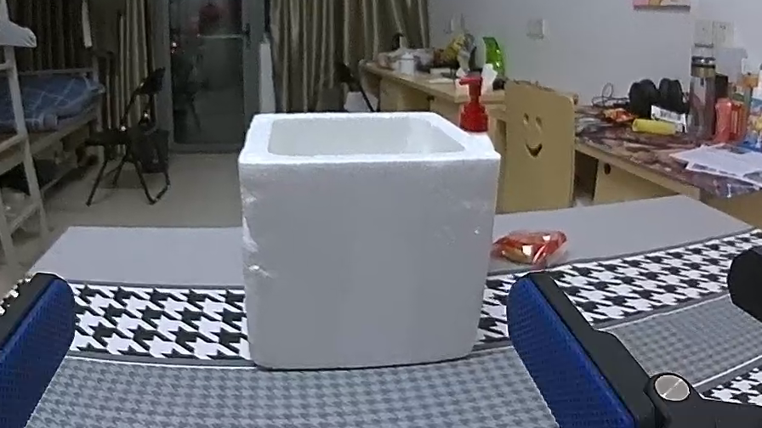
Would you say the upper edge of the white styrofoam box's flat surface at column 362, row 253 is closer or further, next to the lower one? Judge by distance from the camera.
Closer

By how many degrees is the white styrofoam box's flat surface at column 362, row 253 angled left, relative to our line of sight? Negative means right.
-8

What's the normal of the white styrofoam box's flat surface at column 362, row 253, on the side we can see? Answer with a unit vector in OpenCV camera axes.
[0.17, 0.35, -0.92]

